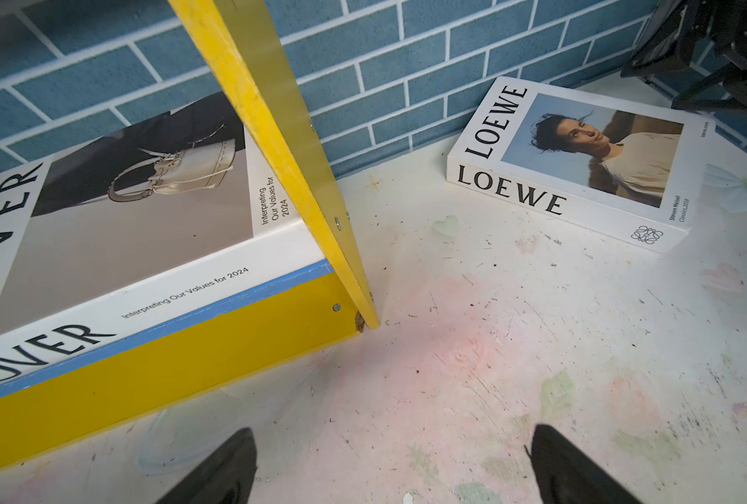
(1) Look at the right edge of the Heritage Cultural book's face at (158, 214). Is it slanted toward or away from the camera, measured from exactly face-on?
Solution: toward
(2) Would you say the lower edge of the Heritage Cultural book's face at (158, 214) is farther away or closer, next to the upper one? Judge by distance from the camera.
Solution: closer
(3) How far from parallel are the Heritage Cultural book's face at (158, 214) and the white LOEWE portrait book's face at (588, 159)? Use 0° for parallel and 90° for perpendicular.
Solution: 2°
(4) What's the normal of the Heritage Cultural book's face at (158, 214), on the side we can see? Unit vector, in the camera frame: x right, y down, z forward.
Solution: (-0.20, -0.53, -0.82)
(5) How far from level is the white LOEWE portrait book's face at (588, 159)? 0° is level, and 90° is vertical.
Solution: 2°
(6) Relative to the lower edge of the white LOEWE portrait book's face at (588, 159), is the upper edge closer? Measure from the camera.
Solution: no
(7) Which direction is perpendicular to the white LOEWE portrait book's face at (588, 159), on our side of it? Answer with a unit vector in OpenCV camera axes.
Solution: (-0.21, -0.50, -0.84)
